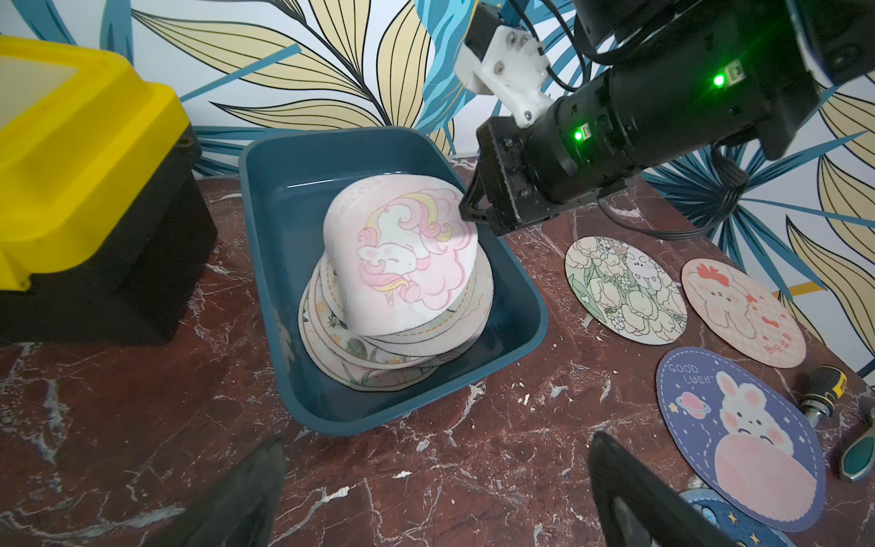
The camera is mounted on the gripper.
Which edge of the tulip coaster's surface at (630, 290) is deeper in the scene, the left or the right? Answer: right
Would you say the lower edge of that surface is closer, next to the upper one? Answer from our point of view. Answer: yes
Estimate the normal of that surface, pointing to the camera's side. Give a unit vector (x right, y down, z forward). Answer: [0.18, -0.60, -0.78]
